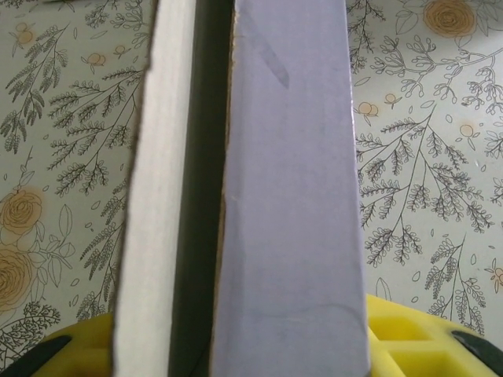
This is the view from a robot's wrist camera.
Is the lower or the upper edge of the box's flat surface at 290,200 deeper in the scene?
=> The upper edge.
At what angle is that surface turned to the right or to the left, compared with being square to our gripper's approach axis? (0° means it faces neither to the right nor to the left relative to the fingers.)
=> To the right by 8°.
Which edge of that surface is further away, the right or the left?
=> The right edge.
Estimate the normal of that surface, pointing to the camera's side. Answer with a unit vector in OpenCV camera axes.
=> [0.08, -0.23, -0.97]
